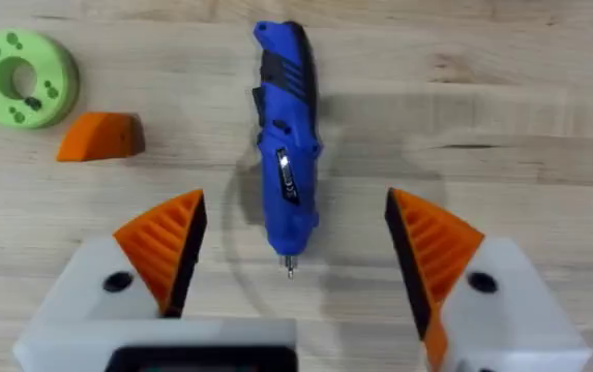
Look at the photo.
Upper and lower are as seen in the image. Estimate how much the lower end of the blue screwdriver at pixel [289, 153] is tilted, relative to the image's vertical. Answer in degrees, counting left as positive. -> 0
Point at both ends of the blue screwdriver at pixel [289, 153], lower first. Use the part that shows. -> [288, 278] and [289, 21]
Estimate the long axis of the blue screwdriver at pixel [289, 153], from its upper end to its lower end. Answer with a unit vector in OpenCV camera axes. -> [-0.01, 1.00, 0.07]
